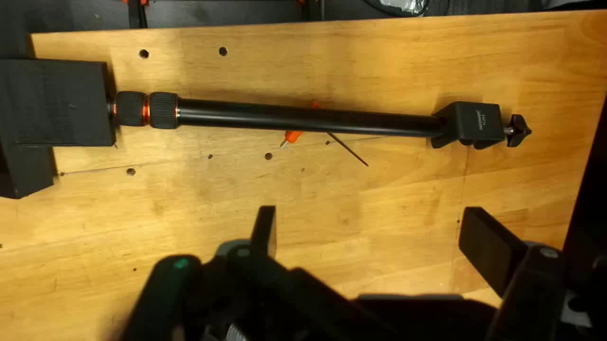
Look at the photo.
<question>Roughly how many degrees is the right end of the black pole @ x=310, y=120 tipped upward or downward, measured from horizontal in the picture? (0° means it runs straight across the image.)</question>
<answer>Down by 4 degrees.</answer>
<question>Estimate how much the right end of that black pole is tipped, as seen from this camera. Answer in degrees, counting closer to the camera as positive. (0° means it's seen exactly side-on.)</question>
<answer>-19</answer>
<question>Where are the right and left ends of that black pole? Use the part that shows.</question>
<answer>x=443, y=128 and x=177, y=111</answer>
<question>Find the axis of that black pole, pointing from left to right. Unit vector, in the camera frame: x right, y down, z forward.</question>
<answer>(0.96, 0.02, 0.28)</answer>
